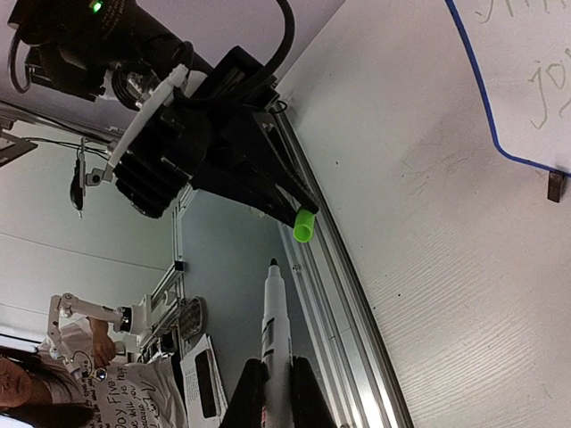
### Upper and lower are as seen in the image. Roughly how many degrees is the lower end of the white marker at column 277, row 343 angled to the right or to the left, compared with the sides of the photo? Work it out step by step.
Ends: lower column 279, row 427; upper column 275, row 259
Result: To the right by 1 degree

